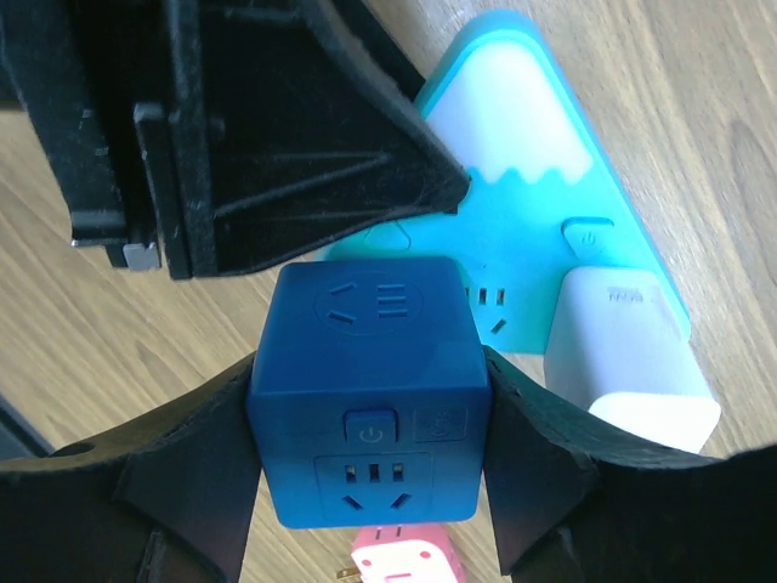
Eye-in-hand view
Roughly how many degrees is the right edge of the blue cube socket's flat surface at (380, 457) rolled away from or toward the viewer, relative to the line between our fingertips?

Away from the viewer by 2 degrees

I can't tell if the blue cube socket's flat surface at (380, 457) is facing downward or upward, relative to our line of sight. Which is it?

Downward

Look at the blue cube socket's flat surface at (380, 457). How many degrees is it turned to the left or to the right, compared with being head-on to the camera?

To the right by 1 degree

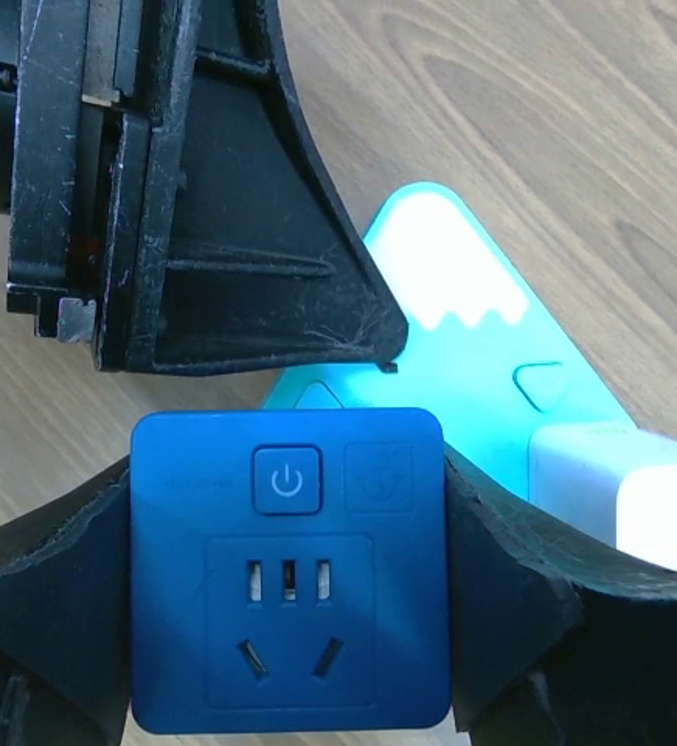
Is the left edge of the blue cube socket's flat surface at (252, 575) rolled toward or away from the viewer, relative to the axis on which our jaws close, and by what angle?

Toward the viewer by 1 degree

